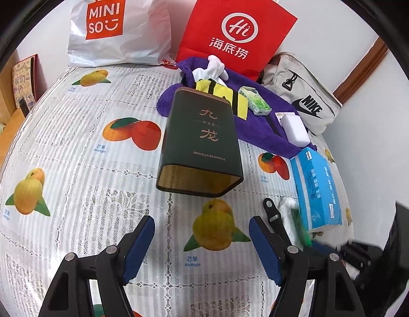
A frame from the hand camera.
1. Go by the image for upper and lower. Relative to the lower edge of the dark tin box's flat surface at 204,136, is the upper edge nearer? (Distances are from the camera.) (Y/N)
N
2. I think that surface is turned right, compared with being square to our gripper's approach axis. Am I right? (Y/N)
Y
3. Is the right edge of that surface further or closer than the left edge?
further
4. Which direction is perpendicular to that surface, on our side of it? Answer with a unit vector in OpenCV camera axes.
[0.35, -0.51, -0.78]
